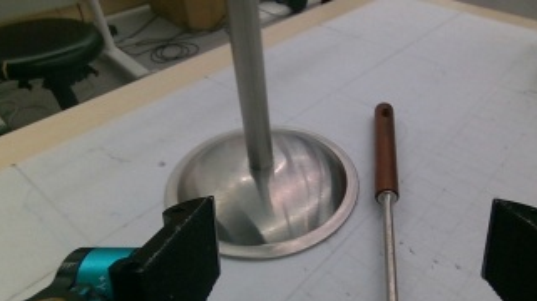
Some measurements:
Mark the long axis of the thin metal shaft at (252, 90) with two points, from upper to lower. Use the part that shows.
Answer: (240, 0) and (263, 169)
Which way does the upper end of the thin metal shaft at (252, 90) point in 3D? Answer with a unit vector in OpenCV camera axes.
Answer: x=-0.09, y=-0.78, z=-0.62
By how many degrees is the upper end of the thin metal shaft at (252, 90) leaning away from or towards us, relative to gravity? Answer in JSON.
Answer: {"direction": "towards", "degrees": 1}
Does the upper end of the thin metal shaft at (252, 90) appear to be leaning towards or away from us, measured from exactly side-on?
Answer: towards
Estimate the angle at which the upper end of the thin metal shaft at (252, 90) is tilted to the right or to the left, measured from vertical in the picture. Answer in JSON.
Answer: {"direction": "left", "degrees": 8}
